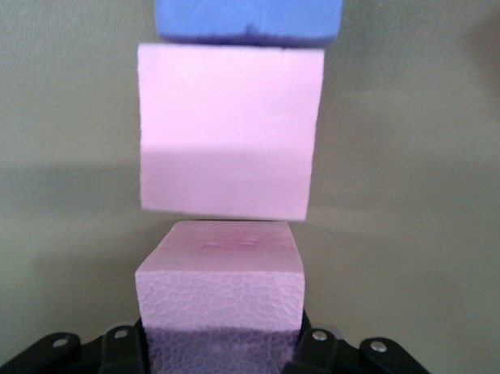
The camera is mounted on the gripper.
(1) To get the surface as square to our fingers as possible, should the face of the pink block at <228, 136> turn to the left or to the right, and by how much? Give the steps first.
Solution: Normal (right, down, forward): [-0.03, 0.23, -0.97]
Fingers: [0.00, -0.06, 1.00]
Result: turn it 2 degrees right
